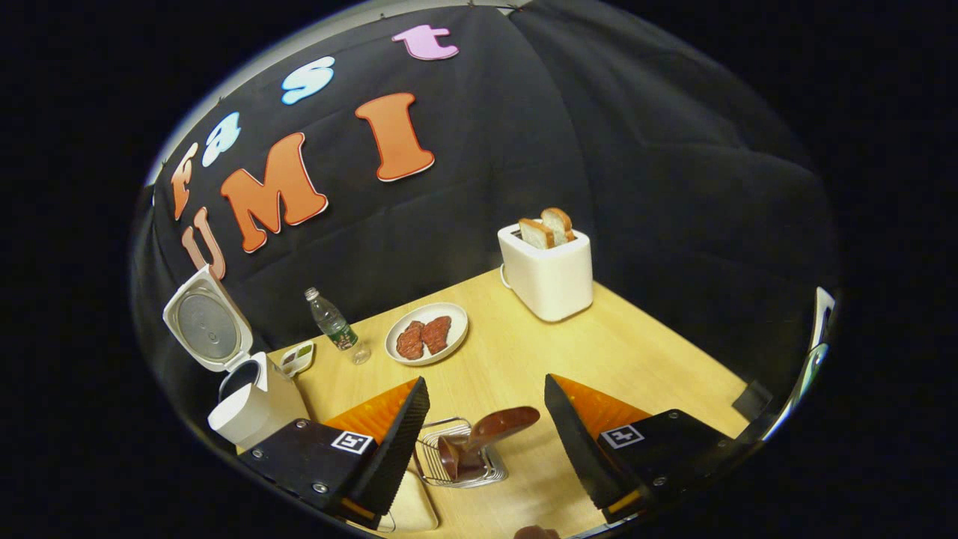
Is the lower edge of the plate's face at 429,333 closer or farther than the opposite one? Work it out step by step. Normal (right, down, forward): (-0.32, -0.85, -0.42)
Result: Closer.
